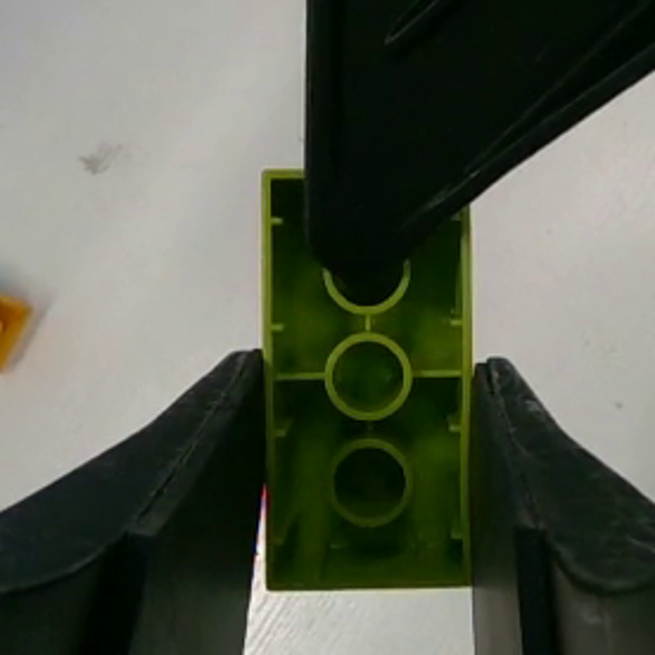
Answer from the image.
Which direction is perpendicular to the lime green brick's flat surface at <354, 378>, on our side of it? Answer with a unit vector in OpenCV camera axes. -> [-0.10, 0.06, -0.99]
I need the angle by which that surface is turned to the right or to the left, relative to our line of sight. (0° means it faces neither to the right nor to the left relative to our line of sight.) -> Left by 4°.
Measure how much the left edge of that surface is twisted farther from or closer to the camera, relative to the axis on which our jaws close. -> Farther by 2°.
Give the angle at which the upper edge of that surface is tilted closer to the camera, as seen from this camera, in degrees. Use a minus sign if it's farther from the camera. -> 6
